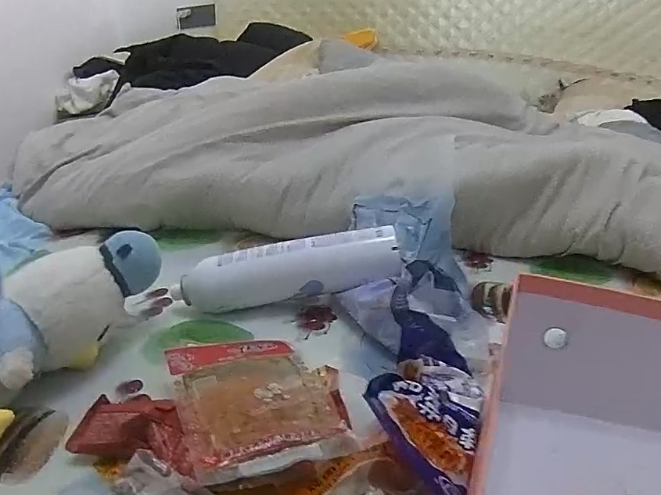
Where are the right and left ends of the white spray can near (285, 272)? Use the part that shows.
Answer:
(400, 250) and (172, 299)
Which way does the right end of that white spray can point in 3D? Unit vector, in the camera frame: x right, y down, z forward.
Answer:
[0.98, -0.19, -0.06]
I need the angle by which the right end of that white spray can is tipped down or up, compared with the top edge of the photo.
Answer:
up by 12 deg
